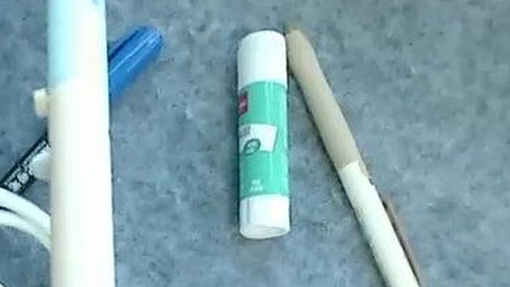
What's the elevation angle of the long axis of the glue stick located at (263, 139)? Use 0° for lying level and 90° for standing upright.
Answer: 1 degree.
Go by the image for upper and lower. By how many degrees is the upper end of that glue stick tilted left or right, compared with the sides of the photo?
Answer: Left by 2 degrees.
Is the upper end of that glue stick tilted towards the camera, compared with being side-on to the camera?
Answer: No.
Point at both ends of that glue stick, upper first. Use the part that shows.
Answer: (260, 31) and (265, 238)
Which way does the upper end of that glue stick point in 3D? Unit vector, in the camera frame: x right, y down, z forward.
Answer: x=-0.05, y=-0.91, z=0.40
